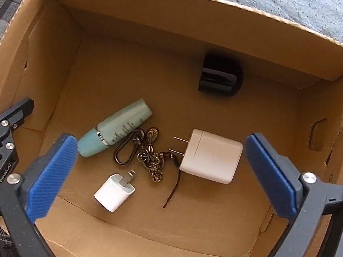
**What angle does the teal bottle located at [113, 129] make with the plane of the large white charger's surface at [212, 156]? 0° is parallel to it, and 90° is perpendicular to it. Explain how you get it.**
Ends: right [147, 105]; left [78, 153]
Axis, left to right (right, down, forward): x=0.81, y=-0.59, z=-0.03
Other normal: x=-0.07, y=-0.05, z=-1.00
Result: 0°.

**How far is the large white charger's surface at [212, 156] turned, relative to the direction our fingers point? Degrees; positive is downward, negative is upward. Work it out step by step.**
Normal (right, down, forward): x=-0.07, y=-0.05, z=-1.00
Fingers: x=-0.04, y=-0.49, z=0.87
Result: -32

